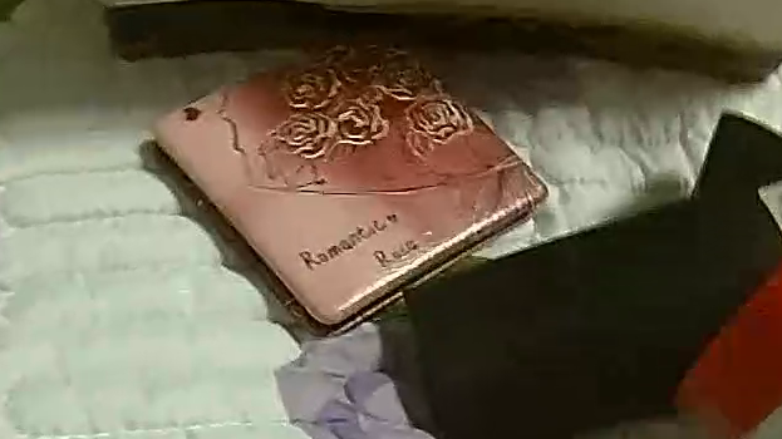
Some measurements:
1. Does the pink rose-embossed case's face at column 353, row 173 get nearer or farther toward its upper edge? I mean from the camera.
farther
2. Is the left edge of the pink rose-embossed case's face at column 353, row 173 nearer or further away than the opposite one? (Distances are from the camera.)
nearer
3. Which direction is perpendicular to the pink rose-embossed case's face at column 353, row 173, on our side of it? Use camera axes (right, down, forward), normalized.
x=0.21, y=-0.59, z=-0.78
